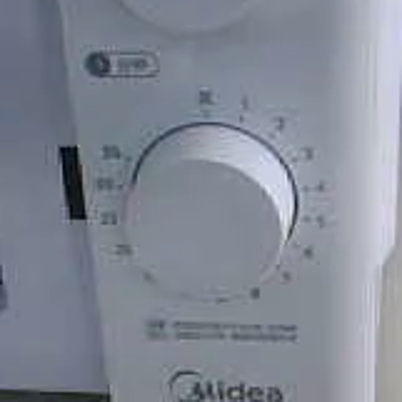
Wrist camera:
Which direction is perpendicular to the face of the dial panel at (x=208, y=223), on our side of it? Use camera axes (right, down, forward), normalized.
x=-0.25, y=0.47, z=-0.84

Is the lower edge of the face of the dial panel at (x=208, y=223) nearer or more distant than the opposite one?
More distant.

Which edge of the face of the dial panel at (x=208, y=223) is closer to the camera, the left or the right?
Right.

